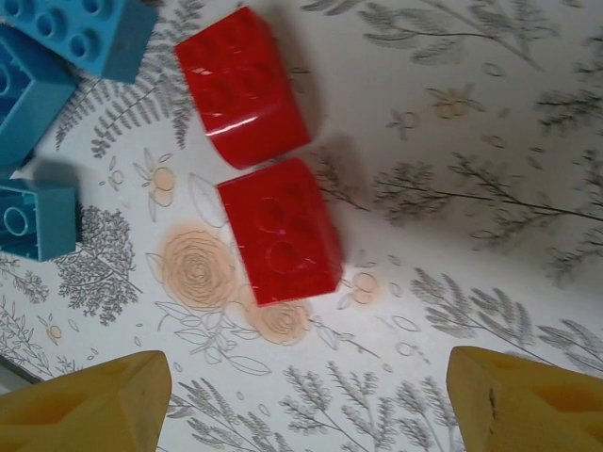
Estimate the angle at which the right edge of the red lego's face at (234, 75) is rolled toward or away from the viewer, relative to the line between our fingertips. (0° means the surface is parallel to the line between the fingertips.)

Toward by 15 degrees

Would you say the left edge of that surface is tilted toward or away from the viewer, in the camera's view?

Away

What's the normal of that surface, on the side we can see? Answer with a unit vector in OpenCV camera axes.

[-0.26, 0.19, -0.95]

